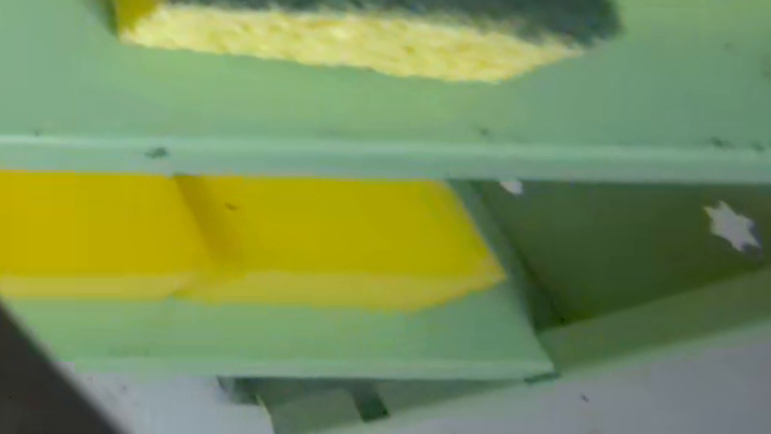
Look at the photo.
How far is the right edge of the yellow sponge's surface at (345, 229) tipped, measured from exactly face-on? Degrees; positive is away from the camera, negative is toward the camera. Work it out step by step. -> Normal (right, down, forward): [0.67, -0.20, -0.71]
Result: 42
